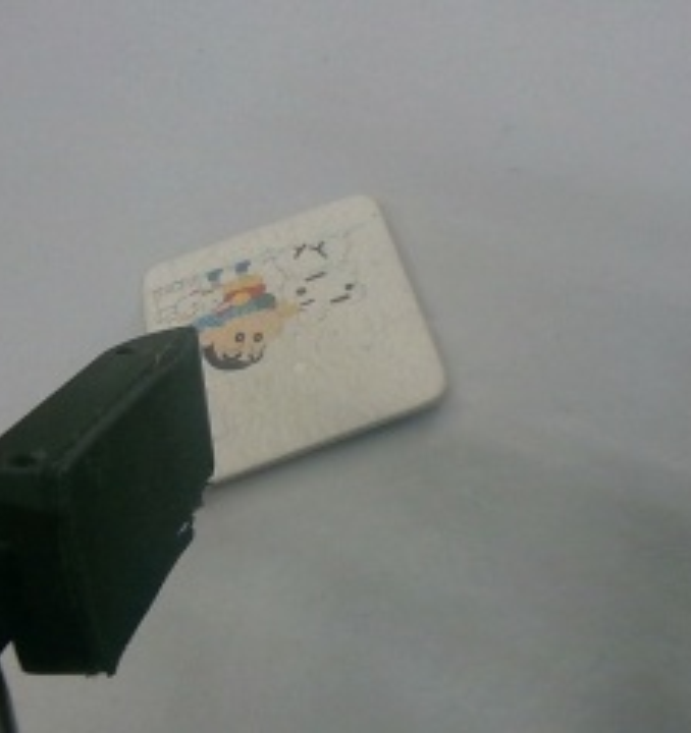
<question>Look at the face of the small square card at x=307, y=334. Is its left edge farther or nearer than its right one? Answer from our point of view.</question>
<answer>Farther.</answer>
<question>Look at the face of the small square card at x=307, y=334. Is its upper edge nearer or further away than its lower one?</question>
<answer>Further away.</answer>
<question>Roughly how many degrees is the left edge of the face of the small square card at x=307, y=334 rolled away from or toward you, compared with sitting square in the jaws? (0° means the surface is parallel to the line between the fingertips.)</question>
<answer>7 deg away.</answer>
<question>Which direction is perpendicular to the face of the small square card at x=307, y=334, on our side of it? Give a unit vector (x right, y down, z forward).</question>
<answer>x=-0.23, y=-0.44, z=-0.87</answer>
